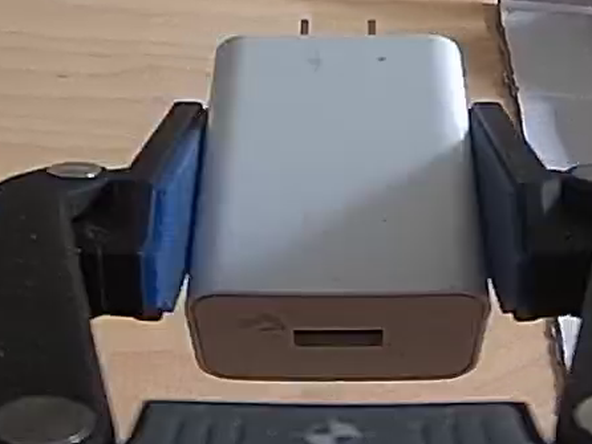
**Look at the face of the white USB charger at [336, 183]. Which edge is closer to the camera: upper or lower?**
The lower edge.

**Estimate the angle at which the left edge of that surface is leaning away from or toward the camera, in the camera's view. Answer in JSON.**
{"direction": "away", "degrees": 1}

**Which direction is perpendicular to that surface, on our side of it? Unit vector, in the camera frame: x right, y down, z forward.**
(-0.04, -0.63, -0.77)

